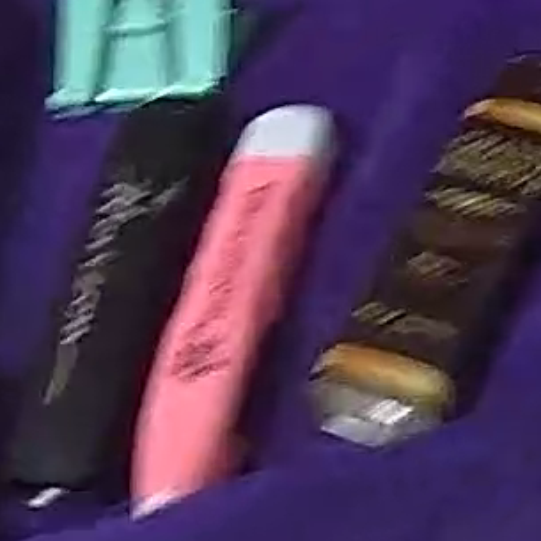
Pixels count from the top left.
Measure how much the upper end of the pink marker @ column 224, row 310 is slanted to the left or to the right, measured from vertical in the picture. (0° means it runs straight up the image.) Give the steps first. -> Ends: upper column 306, row 103; lower column 160, row 523
Result: 19 deg right.
